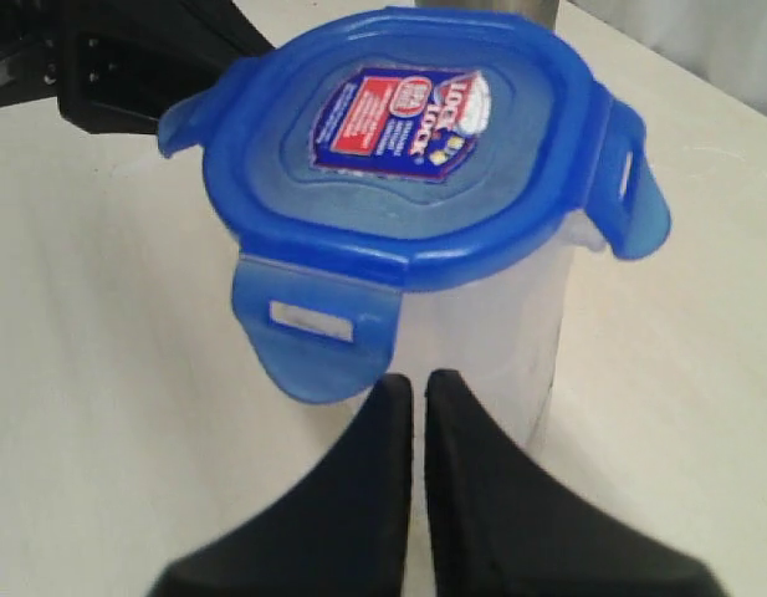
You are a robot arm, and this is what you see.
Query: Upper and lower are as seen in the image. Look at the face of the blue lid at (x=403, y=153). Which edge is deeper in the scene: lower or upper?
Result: Upper
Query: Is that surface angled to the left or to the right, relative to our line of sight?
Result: Left
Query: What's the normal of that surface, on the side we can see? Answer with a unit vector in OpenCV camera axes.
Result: (-0.16, -0.58, -0.80)
